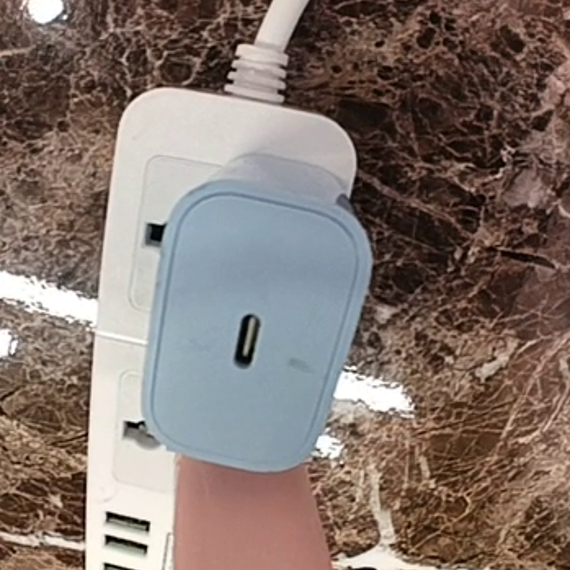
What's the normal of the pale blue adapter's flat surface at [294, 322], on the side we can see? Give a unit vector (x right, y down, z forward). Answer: [-0.05, 0.30, -0.95]
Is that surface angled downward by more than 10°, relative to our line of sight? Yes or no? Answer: Yes.
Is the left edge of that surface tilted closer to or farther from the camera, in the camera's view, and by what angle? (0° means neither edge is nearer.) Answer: Farther by 2°.
